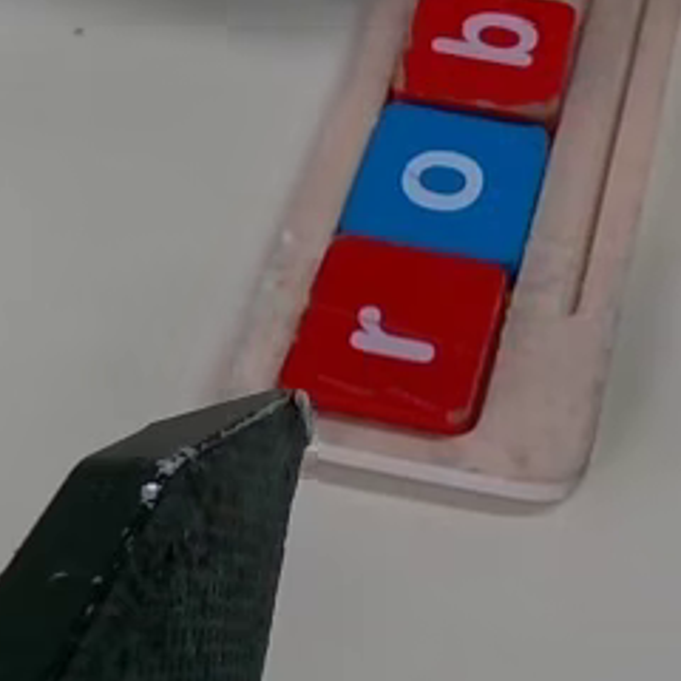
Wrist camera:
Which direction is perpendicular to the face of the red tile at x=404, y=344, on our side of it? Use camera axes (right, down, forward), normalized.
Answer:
x=-0.10, y=-0.48, z=-0.87
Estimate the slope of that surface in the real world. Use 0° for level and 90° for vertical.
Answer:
1°
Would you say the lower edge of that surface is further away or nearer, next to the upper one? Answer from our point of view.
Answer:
nearer
